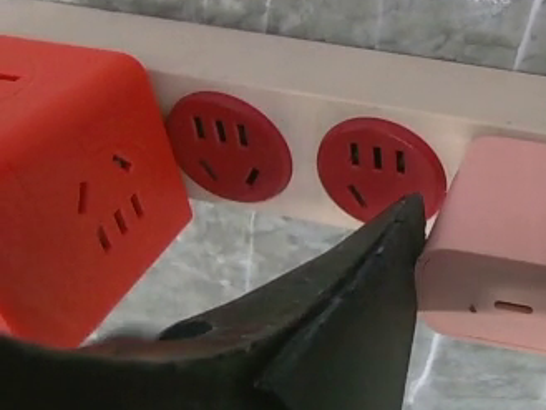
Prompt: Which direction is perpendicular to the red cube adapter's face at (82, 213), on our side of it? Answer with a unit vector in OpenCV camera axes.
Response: [0.88, 0.15, -0.45]

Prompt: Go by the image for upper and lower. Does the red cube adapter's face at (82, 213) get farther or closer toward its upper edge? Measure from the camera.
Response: closer

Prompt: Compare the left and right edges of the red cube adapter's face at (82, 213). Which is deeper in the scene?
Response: right

